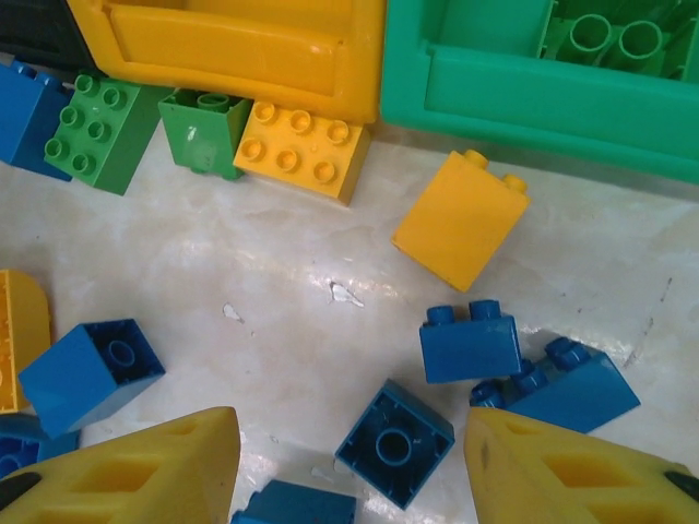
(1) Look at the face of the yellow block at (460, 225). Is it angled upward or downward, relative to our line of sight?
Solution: Upward
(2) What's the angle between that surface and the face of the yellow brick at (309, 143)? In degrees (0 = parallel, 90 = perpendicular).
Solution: 2 degrees
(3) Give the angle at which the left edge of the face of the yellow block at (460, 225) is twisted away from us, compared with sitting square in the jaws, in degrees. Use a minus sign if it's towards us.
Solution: 12
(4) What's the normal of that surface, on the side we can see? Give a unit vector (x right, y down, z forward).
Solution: (-0.20, -0.08, -0.98)
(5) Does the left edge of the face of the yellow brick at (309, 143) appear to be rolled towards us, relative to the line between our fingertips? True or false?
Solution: False
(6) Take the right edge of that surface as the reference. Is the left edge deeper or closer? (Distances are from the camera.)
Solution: Deeper
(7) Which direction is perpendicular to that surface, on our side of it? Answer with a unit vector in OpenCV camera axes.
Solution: (-0.20, -0.04, -0.98)
